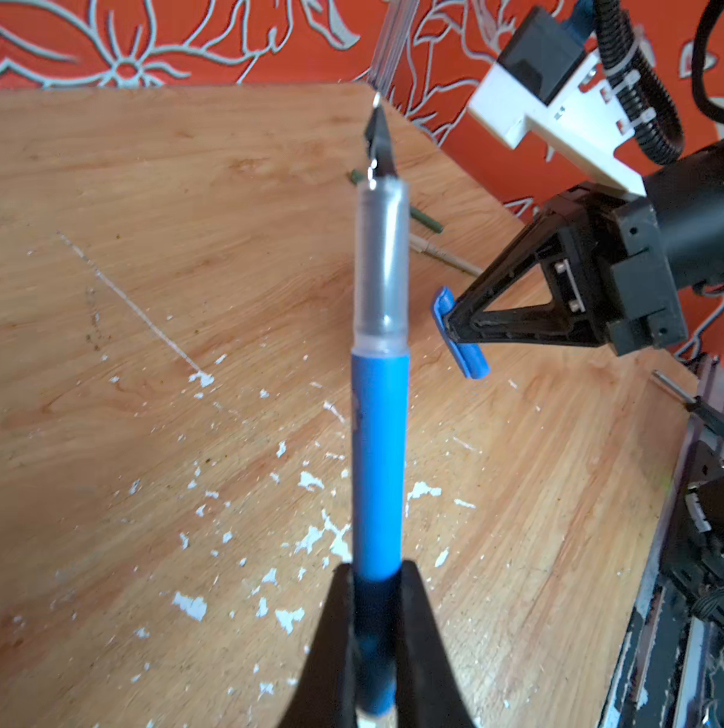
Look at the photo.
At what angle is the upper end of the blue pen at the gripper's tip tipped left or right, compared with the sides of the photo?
1 degree right.
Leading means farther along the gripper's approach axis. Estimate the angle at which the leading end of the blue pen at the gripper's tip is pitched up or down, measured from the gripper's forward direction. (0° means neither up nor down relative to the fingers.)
72 degrees up.
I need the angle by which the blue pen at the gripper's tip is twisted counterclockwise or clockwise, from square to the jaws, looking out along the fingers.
2 degrees clockwise.
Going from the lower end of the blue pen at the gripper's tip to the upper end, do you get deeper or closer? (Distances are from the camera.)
Closer.
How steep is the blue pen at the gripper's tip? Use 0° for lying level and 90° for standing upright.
44 degrees.
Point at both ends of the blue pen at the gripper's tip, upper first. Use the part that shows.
[388, 95] and [373, 714]
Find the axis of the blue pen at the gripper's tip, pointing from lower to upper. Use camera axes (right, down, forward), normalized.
(0.02, -0.98, -0.18)
